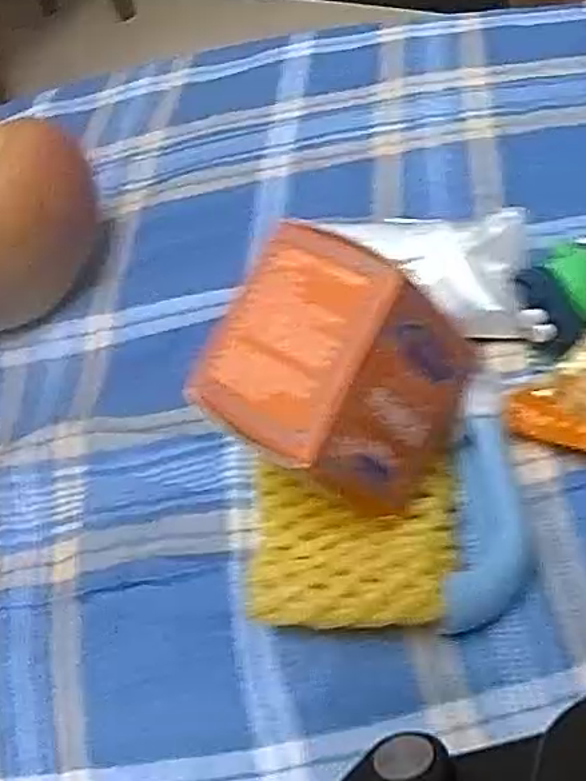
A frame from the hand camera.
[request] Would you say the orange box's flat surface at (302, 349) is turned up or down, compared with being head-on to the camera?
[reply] up
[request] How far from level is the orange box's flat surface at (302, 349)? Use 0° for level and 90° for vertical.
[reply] 21 deg
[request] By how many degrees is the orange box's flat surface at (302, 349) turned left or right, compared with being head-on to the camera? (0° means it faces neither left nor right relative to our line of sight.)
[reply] left by 36 deg
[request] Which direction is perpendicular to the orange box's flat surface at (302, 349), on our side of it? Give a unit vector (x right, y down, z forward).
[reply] x=-0.56, y=-0.35, z=-0.75
